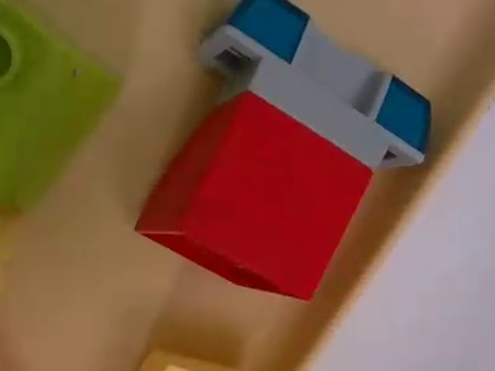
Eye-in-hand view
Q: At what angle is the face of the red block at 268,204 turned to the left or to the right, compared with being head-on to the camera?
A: 27 deg right
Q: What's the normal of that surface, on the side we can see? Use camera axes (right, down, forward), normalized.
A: (0.42, -0.01, -0.91)
